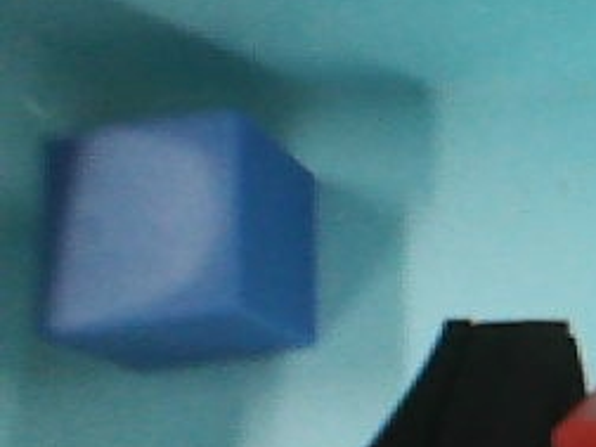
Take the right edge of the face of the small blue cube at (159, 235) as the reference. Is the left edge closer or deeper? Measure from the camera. Deeper
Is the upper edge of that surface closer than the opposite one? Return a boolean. False
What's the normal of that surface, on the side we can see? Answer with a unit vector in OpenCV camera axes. (-0.37, -0.26, -0.89)
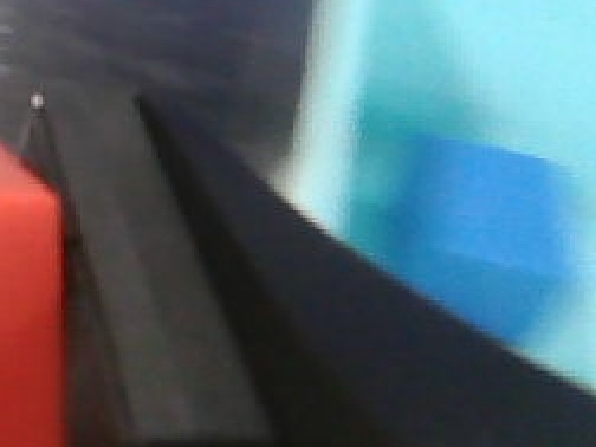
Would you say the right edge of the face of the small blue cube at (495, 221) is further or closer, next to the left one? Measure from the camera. Further
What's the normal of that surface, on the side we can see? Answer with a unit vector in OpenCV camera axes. (0.15, -0.49, -0.86)
